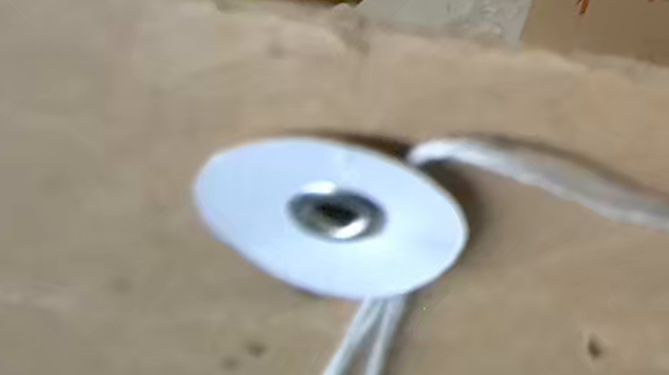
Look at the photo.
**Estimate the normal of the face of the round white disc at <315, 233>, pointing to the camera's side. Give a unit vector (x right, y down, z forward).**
x=-0.39, y=0.77, z=-0.50

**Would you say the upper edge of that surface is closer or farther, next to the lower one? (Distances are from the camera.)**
Closer.

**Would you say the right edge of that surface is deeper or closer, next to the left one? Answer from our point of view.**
Closer.

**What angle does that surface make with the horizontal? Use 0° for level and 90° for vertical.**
82°.

